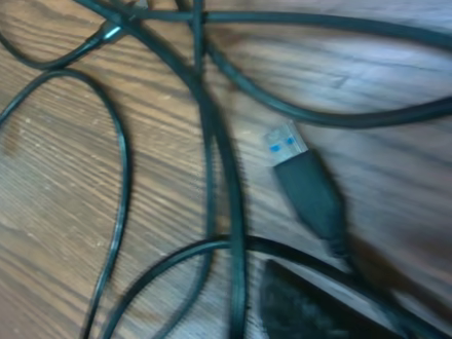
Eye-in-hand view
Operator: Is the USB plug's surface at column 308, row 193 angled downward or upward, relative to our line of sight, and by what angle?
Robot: Down by 11 degrees
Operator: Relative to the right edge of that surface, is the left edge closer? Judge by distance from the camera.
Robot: No
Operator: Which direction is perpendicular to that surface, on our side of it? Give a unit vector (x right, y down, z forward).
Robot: (-0.41, 0.13, -0.90)
